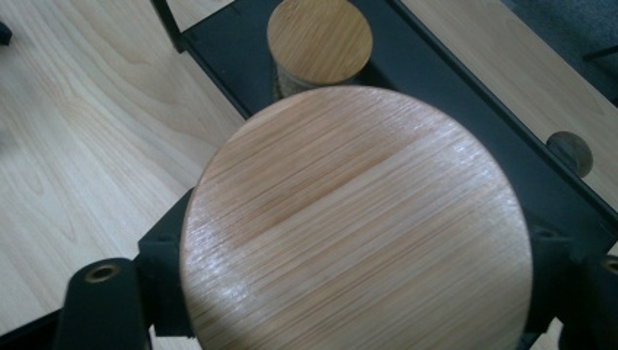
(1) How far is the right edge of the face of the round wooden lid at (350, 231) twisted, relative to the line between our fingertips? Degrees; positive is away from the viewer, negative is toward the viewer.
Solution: 1
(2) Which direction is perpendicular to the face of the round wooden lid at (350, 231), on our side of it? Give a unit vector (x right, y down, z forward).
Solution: [0.03, -0.14, -0.99]
